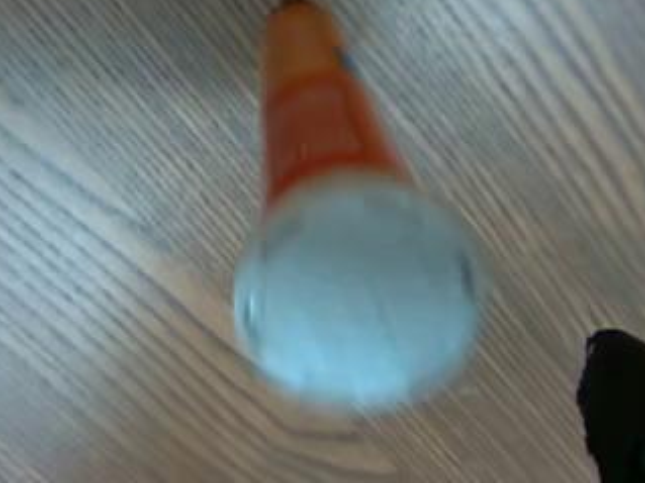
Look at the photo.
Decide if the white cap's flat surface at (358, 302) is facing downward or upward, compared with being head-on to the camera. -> Down
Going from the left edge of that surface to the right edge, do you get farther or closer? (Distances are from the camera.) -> Farther
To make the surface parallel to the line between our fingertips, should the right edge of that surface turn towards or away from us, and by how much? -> Turn it towards us by 3°
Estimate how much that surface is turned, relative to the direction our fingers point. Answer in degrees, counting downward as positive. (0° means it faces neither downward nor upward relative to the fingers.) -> -10
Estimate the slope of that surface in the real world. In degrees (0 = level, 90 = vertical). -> 6°
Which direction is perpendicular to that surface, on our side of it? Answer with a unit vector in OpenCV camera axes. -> [0.13, 0.44, -0.89]
